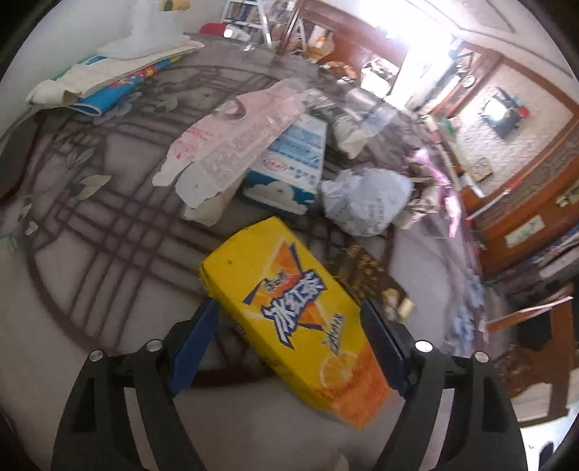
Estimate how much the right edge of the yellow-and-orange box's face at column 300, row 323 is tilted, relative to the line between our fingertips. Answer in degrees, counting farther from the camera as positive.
19
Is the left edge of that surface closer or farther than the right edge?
Closer
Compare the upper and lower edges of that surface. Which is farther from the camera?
The upper edge
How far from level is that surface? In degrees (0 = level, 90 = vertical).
5°
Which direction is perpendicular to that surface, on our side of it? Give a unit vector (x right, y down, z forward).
[0.33, -0.54, -0.78]
